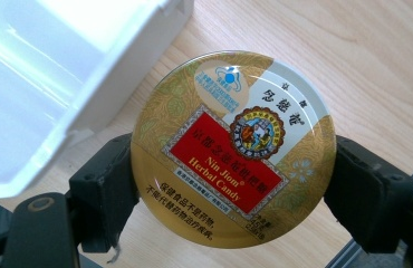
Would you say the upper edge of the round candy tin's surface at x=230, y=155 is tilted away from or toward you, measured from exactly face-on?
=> Toward me.
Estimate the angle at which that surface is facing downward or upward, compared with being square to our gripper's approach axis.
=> 7 degrees upward.
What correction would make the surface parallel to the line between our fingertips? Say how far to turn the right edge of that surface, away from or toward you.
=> 0 degrees.
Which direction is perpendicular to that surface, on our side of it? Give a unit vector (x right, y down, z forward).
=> (0.00, 0.19, -0.98)
